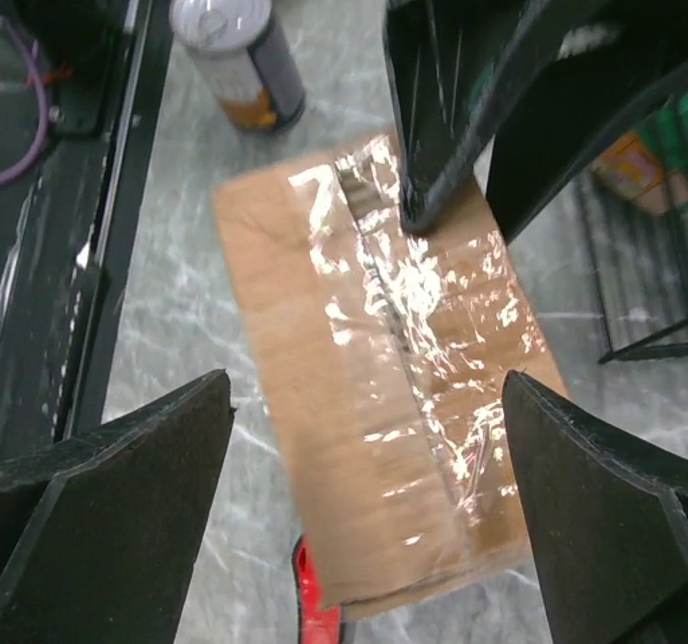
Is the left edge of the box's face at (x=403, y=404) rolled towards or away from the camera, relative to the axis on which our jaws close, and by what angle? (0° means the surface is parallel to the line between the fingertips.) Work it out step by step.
Normal (right, down, forward): x=-0.11, y=-0.28, z=-0.96
Line between the fingertips: x=1.00, y=0.00, z=-0.09
Result: Away by 1°.
